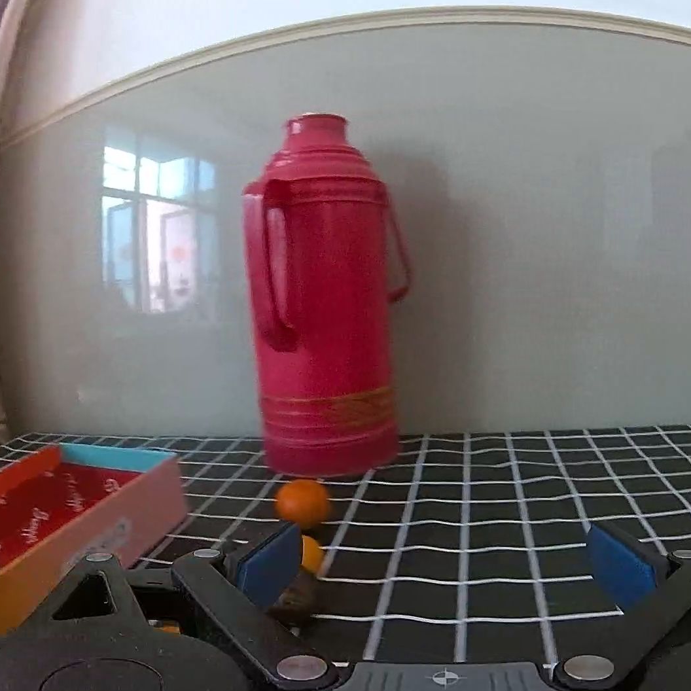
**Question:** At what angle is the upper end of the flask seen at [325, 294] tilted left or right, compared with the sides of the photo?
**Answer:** left by 3°

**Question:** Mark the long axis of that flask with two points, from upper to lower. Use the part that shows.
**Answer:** [322, 113] and [339, 477]

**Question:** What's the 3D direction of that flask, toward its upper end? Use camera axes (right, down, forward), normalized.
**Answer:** x=-0.06, y=-0.99, z=-0.14

